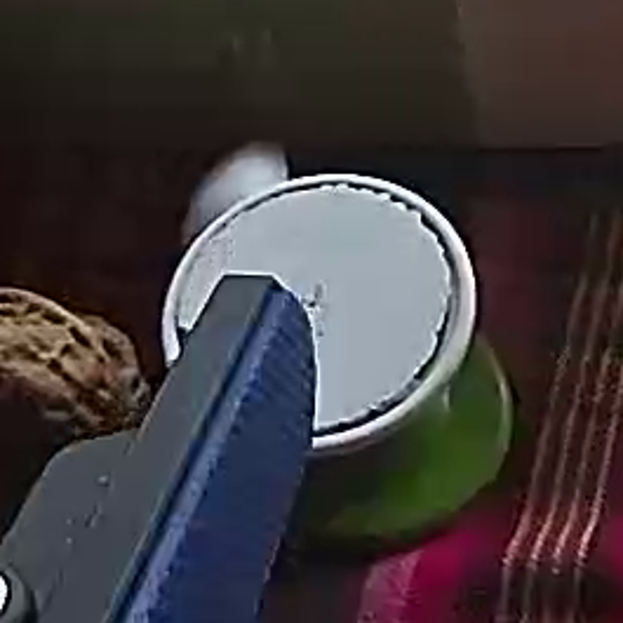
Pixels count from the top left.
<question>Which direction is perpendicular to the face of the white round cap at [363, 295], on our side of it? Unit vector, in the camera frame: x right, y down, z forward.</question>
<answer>(-0.23, -0.50, -0.83)</answer>
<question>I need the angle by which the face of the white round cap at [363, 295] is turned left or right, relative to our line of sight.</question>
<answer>left by 14 degrees</answer>
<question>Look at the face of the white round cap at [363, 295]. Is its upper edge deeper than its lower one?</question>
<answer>yes</answer>
